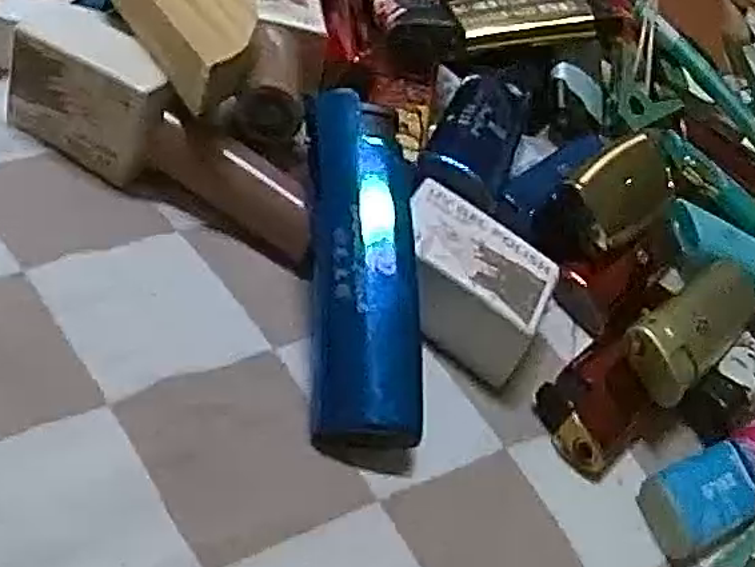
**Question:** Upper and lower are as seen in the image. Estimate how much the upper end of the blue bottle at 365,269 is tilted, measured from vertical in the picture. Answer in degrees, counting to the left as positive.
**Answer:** 3

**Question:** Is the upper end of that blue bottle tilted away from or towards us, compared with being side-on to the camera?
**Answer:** Away.

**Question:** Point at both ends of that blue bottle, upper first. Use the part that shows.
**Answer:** 346,90 and 366,450

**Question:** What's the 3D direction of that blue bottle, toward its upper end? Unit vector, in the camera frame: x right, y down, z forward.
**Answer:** [0.00, -0.87, 0.49]

